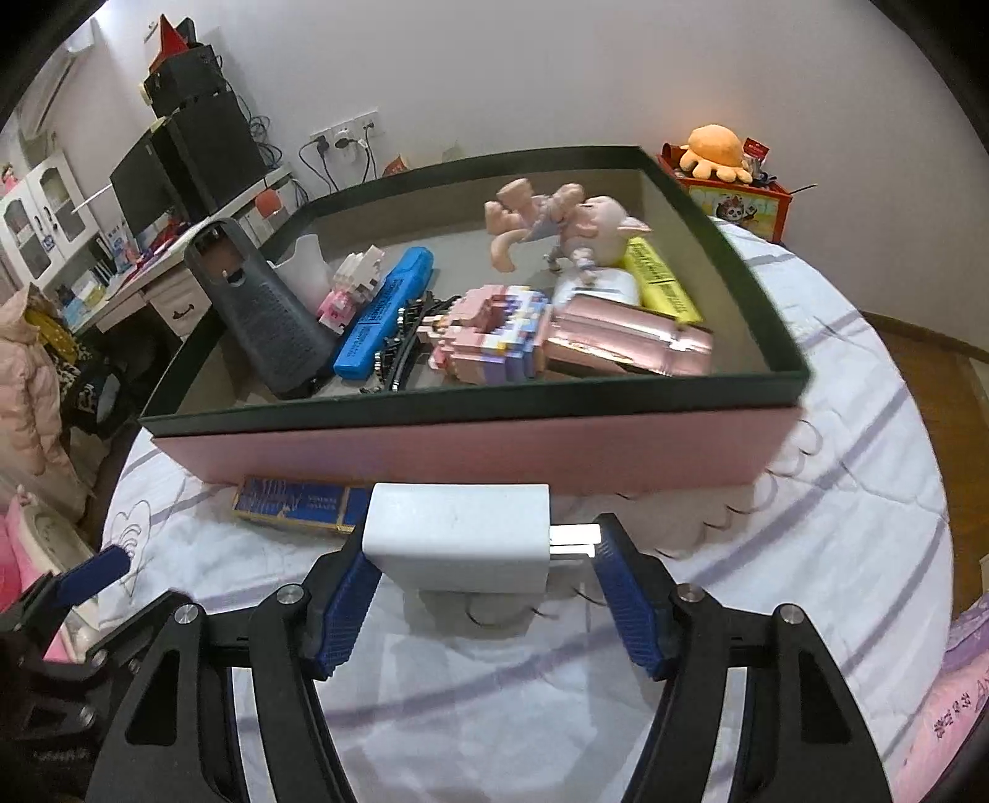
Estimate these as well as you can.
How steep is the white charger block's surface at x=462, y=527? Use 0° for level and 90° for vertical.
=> 4 deg
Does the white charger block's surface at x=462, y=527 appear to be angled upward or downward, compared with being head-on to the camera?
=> Up
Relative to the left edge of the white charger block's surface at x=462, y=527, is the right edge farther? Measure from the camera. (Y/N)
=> N
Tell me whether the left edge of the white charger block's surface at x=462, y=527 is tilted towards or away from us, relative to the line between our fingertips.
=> Away
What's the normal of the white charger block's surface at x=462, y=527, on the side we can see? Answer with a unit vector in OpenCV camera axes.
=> x=-0.12, y=-0.59, z=-0.79
